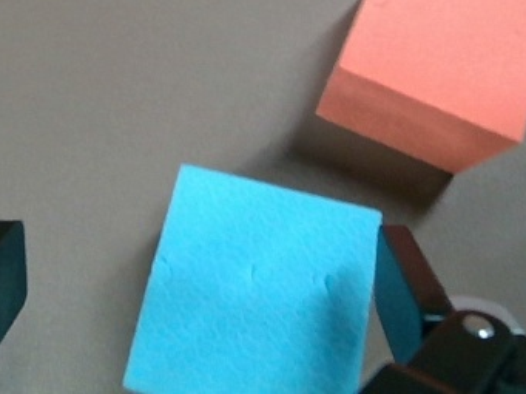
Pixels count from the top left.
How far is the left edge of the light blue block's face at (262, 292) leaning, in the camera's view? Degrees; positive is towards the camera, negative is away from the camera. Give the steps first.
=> Normal (right, down, forward): x=0.03, y=-0.15, z=-0.99
Result: 2
